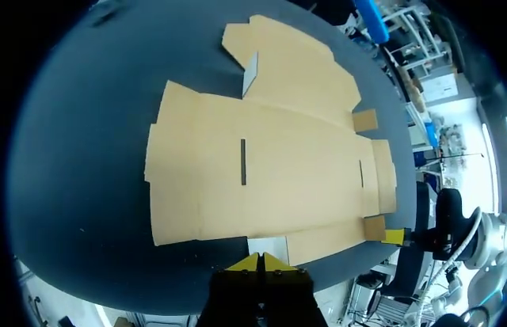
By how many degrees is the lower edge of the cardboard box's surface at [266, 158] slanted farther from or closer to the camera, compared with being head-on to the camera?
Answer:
15° closer to the camera
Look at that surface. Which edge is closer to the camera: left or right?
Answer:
The left edge
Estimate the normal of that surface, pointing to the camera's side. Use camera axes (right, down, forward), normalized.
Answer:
[0.37, -0.21, -0.90]
